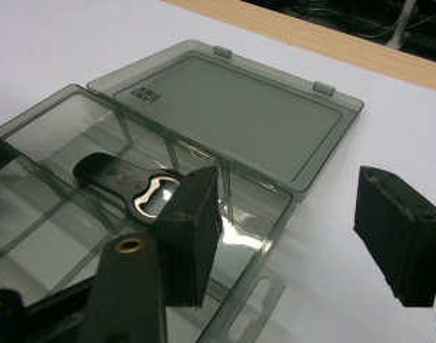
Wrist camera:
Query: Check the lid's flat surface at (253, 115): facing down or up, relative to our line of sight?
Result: Up
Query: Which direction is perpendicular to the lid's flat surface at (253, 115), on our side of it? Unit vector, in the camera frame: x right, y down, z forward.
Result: [-0.08, -0.61, -0.79]
